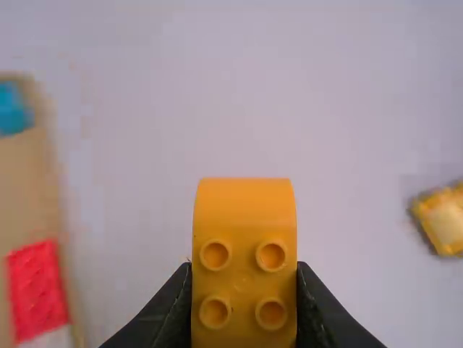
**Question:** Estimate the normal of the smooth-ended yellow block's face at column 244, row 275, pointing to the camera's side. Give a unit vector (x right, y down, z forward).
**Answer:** [-0.04, -0.20, -0.98]

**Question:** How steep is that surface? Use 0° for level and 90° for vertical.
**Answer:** 15 degrees

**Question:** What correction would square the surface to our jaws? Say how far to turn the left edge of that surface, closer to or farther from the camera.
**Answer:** turn it closer to the camera by 1 degree

